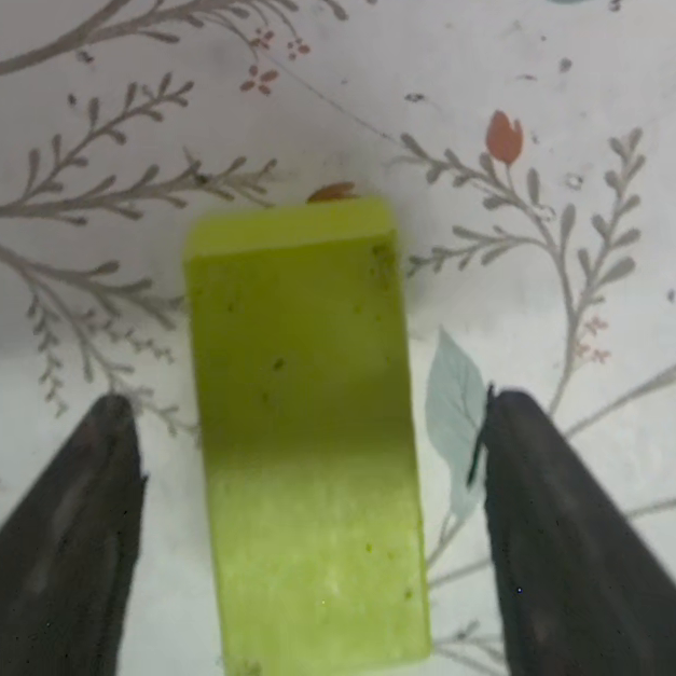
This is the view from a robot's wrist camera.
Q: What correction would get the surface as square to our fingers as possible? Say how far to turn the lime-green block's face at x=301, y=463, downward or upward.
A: Turn it 21° downward
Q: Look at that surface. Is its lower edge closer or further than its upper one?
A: Further
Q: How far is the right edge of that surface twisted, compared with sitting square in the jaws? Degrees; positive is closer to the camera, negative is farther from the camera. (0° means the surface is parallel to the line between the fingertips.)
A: -3
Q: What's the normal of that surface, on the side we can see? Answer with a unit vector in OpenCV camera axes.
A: [0.08, 0.46, -0.89]
